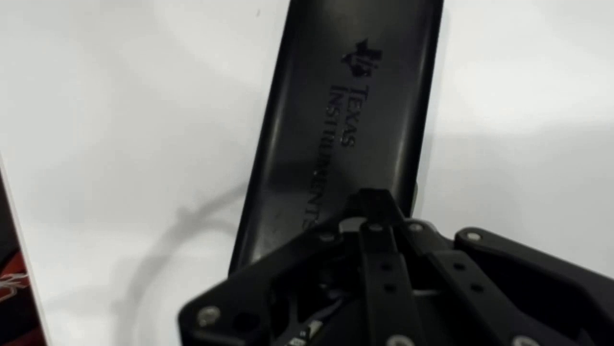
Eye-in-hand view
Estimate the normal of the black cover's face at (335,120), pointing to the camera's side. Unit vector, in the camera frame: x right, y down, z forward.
[-0.04, -0.12, -0.99]
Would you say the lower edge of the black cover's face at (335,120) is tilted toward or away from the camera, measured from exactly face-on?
Toward
